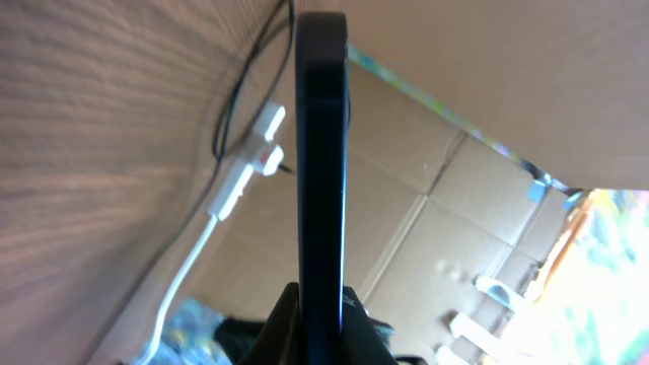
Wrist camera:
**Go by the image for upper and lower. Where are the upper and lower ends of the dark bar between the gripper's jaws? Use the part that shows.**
(321, 13) and (321, 364)

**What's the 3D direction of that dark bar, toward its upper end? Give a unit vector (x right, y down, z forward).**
[0.00, -0.95, -0.31]

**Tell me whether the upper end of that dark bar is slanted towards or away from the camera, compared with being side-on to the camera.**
towards the camera

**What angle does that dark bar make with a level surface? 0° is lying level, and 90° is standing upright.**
29°

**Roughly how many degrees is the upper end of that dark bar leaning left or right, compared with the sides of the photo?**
0°

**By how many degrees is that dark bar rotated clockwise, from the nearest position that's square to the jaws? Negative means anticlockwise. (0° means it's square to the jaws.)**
0

